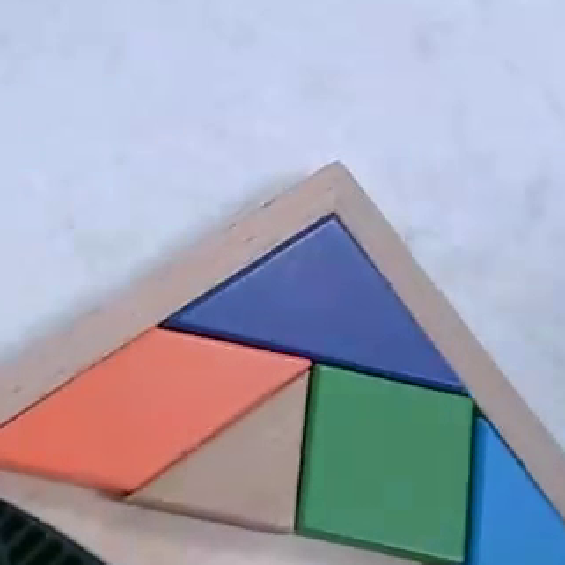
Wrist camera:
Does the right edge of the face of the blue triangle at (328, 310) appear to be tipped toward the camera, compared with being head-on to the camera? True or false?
False.
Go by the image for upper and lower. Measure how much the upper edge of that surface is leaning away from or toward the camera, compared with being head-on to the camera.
21° away.
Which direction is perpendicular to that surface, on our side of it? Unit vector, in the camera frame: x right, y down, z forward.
x=0.38, y=-0.35, z=-0.86
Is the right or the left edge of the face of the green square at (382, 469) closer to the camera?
Left.
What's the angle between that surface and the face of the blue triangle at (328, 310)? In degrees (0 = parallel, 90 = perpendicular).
0°.
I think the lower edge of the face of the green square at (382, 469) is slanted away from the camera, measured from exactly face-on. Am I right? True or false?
False.
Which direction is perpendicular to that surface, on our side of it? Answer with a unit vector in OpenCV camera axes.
x=0.37, y=-0.35, z=-0.86
